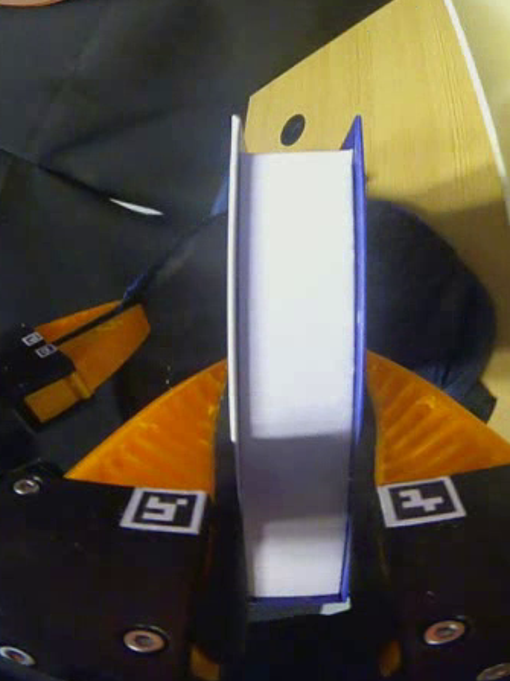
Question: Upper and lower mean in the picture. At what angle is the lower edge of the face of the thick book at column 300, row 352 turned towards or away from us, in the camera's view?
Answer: away by 7°

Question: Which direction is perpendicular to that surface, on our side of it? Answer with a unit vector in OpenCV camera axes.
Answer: (-0.03, 0.10, -0.99)

